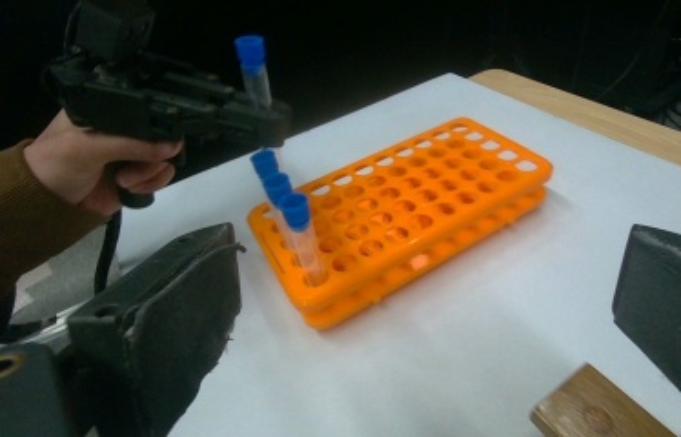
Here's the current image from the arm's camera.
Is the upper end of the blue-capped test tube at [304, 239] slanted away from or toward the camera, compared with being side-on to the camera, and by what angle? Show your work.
Ends: upper [290, 194]; lower [317, 285]
Axis, lower to upper (right, down, forward): [-0.13, -0.70, -0.70]
Result: toward the camera by 47°
